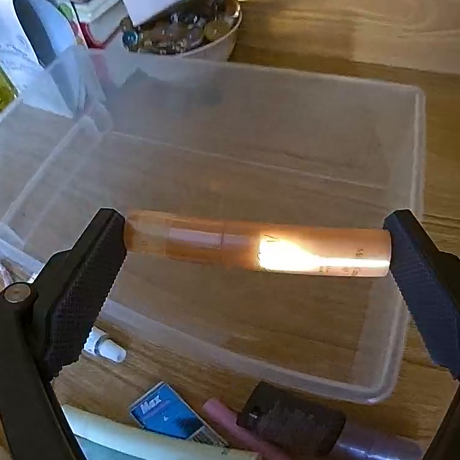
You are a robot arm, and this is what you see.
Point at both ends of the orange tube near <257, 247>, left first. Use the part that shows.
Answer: <124, 229> and <390, 254>
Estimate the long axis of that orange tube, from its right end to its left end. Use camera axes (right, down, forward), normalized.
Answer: (-0.99, -0.10, 0.12)
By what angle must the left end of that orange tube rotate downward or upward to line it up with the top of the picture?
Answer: Turn it 5 degrees down.
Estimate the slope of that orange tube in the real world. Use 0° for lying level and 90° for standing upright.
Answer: 6 degrees.
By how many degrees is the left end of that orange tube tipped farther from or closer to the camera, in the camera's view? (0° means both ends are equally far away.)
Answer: 3 degrees farther.
